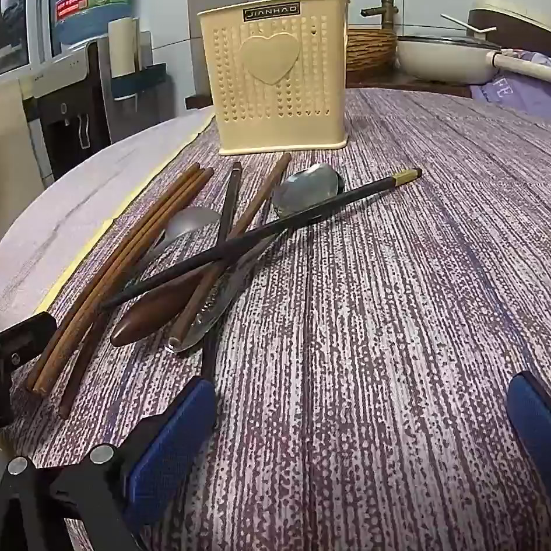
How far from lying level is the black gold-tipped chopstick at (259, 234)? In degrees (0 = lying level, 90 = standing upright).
6°
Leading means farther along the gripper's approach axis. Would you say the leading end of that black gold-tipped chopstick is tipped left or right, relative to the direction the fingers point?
right
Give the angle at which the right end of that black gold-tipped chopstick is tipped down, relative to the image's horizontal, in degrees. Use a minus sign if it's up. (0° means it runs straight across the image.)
-23
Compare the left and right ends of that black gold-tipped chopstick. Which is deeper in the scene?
the right end
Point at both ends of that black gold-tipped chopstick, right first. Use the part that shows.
(422, 172) and (103, 307)
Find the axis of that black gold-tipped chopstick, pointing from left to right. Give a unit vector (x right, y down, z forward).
(0.77, -0.40, 0.50)
